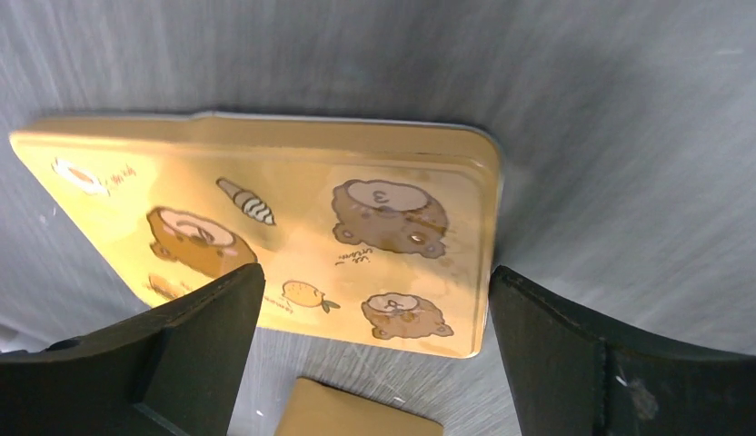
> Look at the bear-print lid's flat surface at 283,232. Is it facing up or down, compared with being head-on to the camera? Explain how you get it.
Normal (right, down, forward): [-0.25, 0.69, -0.68]
Result: down
